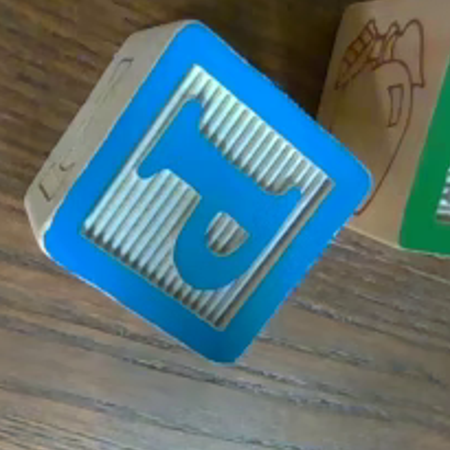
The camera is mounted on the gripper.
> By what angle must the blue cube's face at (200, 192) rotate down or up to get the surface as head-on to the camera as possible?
turn it 9 degrees up
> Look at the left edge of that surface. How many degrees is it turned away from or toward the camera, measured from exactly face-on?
16 degrees toward the camera
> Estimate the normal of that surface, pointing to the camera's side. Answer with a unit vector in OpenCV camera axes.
x=0.29, y=0.19, z=-0.94
